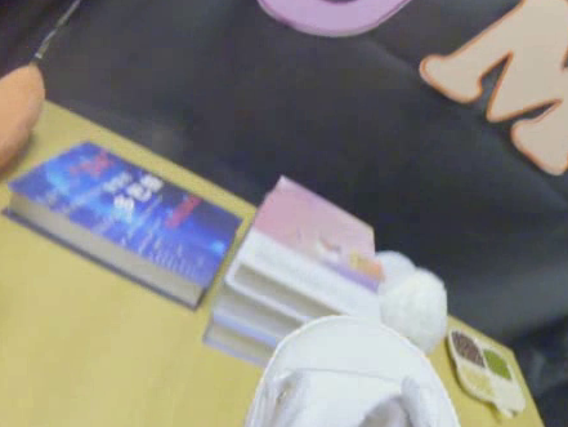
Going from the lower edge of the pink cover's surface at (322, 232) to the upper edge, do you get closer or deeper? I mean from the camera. deeper
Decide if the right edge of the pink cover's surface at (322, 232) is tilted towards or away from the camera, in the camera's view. away from the camera
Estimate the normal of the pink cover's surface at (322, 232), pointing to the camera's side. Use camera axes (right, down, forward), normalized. (0.49, -0.76, -0.42)
